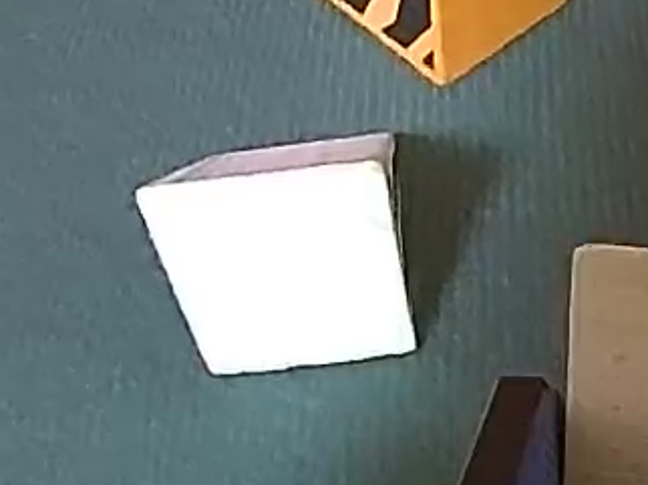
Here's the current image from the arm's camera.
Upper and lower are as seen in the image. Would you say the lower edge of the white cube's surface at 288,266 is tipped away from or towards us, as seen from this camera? Away
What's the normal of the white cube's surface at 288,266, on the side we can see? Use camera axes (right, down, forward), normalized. (0.03, 0.75, -0.66)
